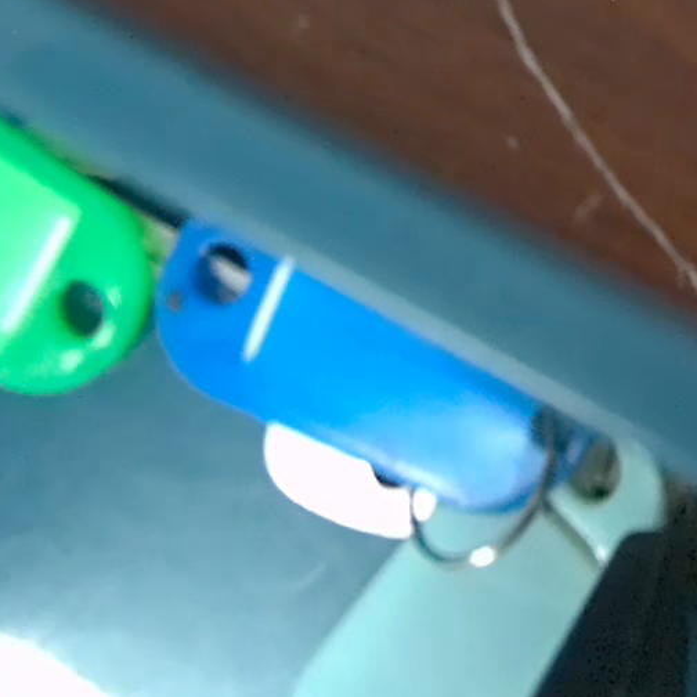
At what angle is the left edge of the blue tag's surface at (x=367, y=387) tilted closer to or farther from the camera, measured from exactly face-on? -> farther from the camera by 18°
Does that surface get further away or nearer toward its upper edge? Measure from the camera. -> nearer
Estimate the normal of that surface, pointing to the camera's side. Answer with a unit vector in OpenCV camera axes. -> x=-0.32, y=0.21, z=-0.93
